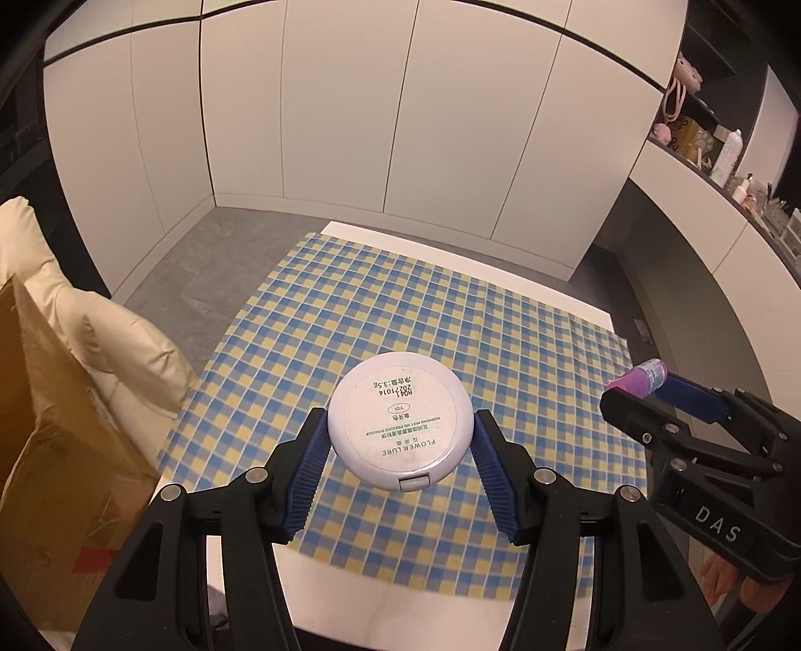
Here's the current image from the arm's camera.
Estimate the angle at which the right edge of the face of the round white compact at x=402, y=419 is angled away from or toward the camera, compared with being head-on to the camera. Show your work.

Normal (right, down, forward): x=0.00, y=-0.54, z=-0.84
Result: 0 deg.

